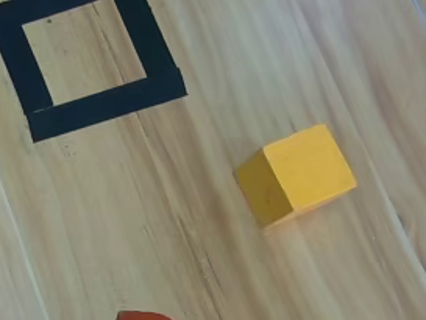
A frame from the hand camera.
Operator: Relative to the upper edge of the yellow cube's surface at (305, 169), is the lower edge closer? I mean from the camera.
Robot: Yes.
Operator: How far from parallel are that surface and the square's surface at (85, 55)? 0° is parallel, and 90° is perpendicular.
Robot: 1°.
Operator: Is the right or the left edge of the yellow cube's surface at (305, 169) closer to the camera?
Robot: The left edge.
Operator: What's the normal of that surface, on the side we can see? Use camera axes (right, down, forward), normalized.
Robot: [0.32, -0.35, -0.88]
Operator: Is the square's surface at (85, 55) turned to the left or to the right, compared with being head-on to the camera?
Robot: To the right.
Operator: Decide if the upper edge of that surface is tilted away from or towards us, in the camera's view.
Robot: Away from us.
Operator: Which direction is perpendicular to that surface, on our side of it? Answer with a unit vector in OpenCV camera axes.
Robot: [0.33, -0.36, -0.87]
